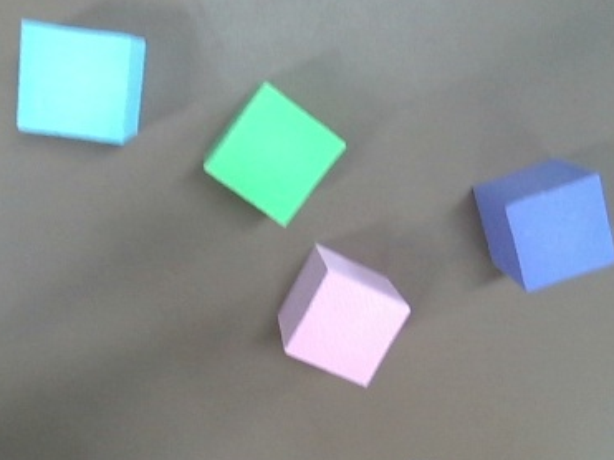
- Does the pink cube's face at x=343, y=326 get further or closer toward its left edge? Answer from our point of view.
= closer
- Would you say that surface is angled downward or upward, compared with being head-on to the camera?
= down
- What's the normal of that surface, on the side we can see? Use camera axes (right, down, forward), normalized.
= [0.08, 0.22, -0.97]
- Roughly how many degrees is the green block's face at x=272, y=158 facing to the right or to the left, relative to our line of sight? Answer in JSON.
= {"direction": "right", "degrees": 2}
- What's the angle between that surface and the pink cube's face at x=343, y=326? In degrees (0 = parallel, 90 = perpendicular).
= 1°
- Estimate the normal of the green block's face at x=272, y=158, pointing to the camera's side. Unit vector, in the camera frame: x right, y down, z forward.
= [0.09, 0.24, -0.97]
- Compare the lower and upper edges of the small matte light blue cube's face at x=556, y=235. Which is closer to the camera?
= upper
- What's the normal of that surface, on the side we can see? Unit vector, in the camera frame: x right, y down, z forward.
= [0.06, 0.25, -0.97]
